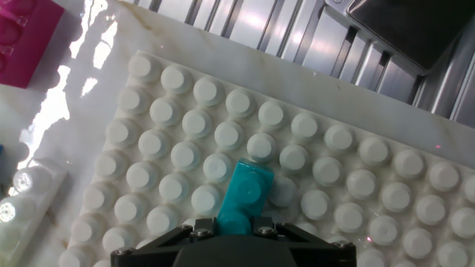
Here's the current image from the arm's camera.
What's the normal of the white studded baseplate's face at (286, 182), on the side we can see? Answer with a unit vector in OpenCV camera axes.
[-0.04, 0.03, -1.00]

